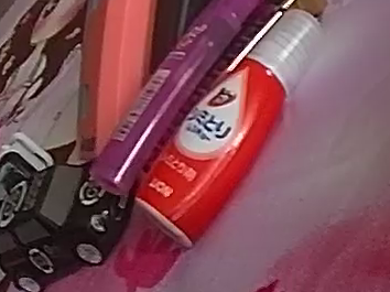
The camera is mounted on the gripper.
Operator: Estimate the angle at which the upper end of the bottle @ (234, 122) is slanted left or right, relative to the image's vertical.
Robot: right by 32 deg
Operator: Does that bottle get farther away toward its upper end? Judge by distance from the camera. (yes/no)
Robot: yes
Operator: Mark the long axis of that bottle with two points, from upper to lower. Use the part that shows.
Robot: (309, 13) and (170, 238)
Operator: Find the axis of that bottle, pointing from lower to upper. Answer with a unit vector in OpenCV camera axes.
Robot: x=0.53, y=-0.80, z=0.28
